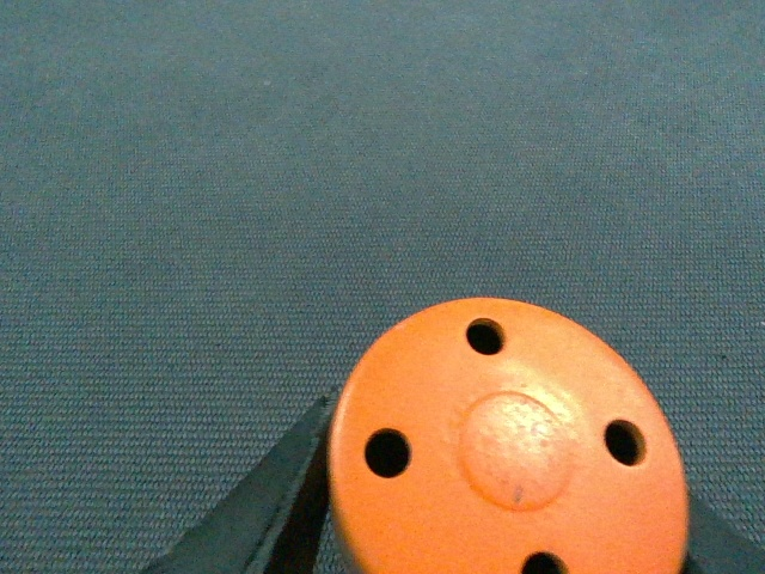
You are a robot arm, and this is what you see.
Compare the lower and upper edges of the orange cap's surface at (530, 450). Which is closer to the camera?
Lower.
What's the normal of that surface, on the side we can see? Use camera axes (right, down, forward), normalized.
[0.00, -0.50, -0.87]
